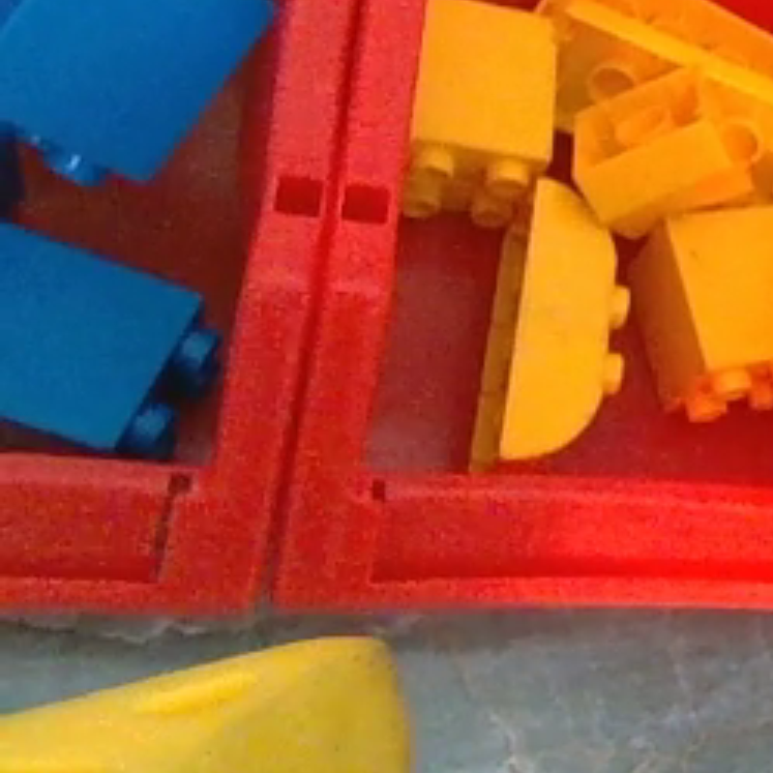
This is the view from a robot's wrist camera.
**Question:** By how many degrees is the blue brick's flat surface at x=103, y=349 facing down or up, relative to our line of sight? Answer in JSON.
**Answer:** {"direction": "up", "degrees": 18}

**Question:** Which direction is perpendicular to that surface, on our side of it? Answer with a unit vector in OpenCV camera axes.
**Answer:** x=0.10, y=-0.29, z=-0.95

